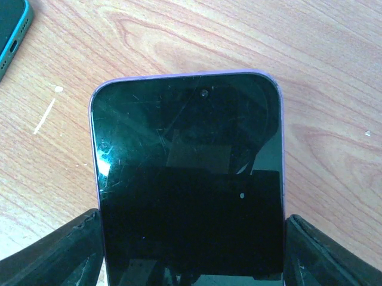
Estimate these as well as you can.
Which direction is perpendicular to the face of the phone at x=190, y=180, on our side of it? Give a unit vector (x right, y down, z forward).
(-0.05, 0.10, -0.99)
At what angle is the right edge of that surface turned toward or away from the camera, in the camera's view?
3 degrees toward the camera
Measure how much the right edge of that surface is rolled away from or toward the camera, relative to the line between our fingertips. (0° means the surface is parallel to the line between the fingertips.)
2 degrees toward the camera
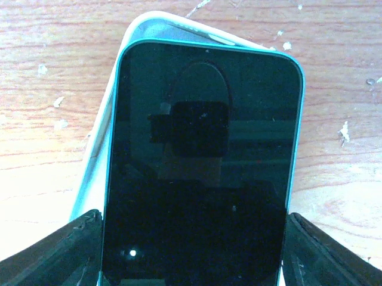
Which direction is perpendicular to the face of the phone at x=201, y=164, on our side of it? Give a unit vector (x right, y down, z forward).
(0.01, -0.01, -1.00)
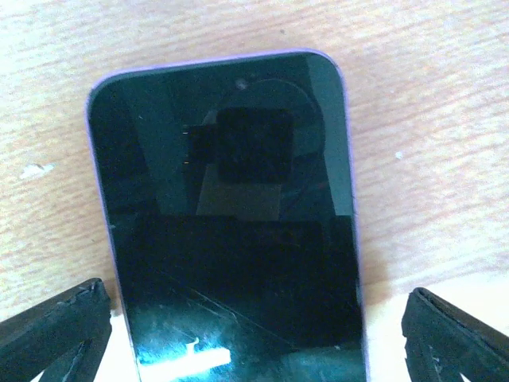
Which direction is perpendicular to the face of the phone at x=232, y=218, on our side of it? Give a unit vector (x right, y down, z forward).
(0.06, 0.12, -0.99)
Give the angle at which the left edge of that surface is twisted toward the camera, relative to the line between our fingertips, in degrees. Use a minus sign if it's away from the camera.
5
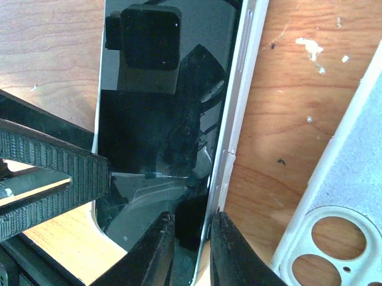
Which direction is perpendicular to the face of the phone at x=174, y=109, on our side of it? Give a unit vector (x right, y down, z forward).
(-0.46, 0.14, -0.88)
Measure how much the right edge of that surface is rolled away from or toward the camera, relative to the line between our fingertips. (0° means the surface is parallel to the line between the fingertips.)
26 degrees toward the camera
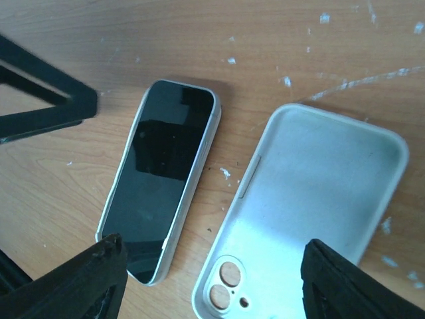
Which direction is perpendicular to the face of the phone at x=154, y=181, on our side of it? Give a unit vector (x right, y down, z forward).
(-0.52, -0.11, -0.85)
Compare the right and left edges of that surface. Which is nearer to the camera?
The right edge
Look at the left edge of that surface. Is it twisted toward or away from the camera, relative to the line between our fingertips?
Away from the camera
